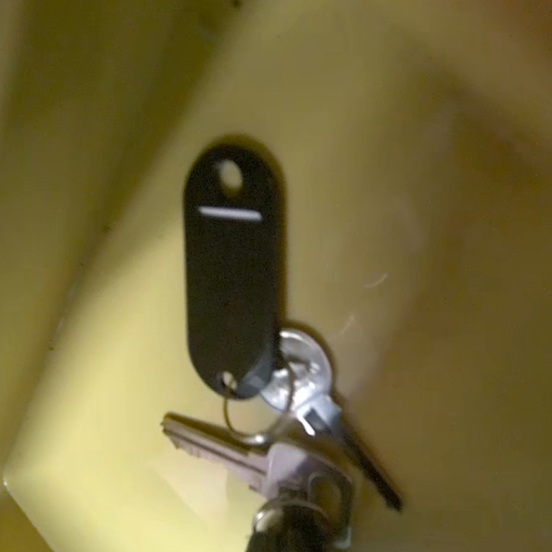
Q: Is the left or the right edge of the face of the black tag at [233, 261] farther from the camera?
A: the left edge
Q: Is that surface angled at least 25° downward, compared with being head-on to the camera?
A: no
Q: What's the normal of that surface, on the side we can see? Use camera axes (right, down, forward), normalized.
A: x=-0.43, y=0.22, z=-0.88
